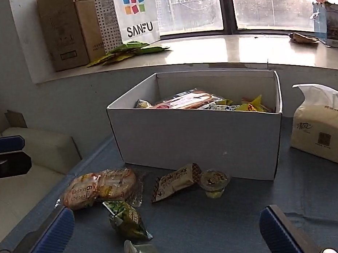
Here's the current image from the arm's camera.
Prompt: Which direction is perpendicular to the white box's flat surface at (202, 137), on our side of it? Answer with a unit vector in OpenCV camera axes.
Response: [-0.38, 0.50, -0.78]

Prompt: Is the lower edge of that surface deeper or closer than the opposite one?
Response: Deeper

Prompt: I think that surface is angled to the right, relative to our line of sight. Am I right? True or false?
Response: False

